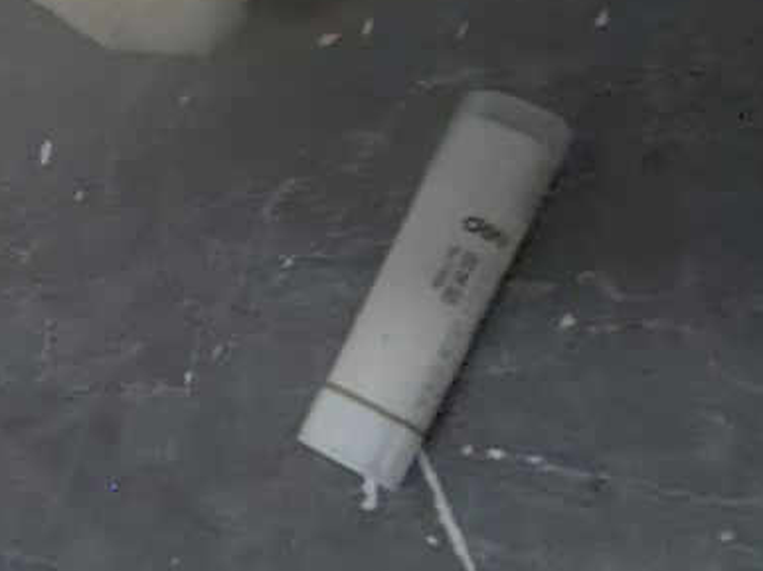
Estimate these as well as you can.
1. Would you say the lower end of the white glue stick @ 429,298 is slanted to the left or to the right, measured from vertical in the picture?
Left
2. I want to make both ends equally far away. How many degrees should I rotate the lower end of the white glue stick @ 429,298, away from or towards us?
Turn it 7 degrees away from us
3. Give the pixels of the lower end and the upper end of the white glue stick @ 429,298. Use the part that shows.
336,489 and 525,99
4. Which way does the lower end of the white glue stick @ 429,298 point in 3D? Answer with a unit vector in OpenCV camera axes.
[-0.43, 0.90, -0.11]
